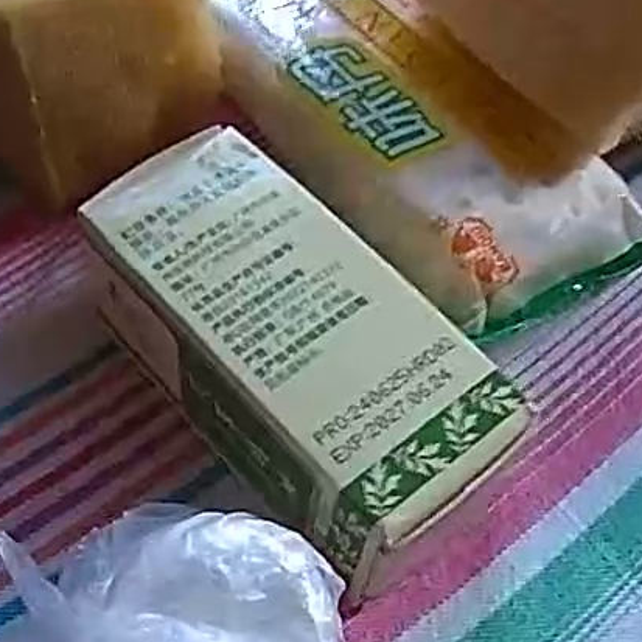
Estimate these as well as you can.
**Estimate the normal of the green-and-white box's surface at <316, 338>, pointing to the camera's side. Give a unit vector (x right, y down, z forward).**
(0.07, -0.56, -0.83)

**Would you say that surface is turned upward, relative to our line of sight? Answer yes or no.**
Yes.

